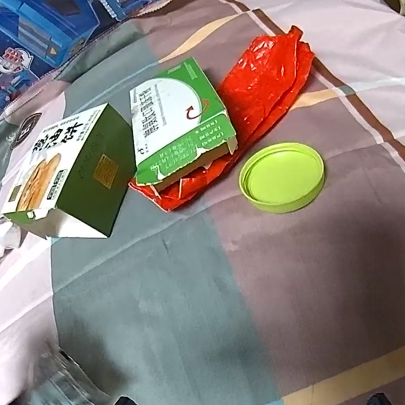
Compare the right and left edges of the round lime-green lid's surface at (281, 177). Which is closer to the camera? right
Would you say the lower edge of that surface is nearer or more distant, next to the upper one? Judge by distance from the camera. nearer
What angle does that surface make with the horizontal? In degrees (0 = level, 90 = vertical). 4°
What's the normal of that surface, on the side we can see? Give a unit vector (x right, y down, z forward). x=-0.46, y=-0.48, z=-0.75
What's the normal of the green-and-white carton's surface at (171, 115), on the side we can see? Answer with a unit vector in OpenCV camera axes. x=-0.47, y=-0.53, z=-0.70
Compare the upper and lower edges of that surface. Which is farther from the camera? upper
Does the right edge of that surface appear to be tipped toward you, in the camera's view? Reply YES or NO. YES
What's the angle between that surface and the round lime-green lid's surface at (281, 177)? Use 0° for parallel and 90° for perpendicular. 4°
